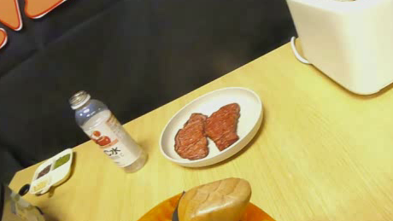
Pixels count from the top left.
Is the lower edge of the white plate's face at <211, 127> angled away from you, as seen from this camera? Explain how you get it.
Normal (right, down, forward): (-0.50, -0.71, -0.50)
Result: no
